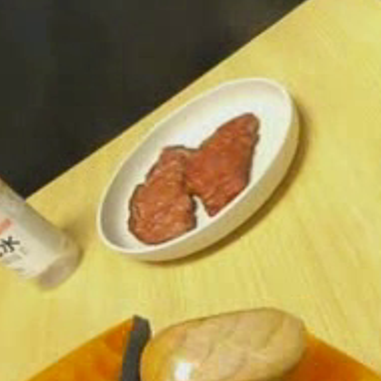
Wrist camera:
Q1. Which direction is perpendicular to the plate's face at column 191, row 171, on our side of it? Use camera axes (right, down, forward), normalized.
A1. x=-0.61, y=-0.59, z=-0.53

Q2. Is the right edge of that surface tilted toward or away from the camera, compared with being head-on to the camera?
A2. toward the camera

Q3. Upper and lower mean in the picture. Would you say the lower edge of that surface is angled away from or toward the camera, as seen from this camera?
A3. toward the camera

